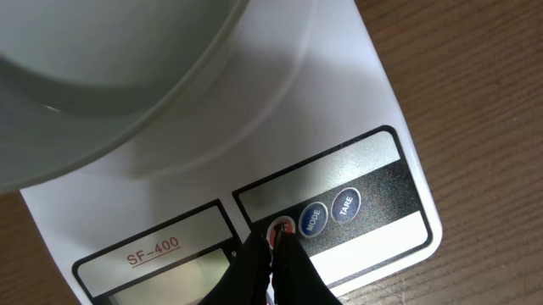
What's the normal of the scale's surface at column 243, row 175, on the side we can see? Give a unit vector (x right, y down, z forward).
x=0.02, y=0.14, z=-0.99
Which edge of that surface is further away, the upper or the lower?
the lower edge
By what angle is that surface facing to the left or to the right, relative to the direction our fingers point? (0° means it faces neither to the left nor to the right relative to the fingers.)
2 deg to the right
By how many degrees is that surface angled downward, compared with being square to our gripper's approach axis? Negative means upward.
-18
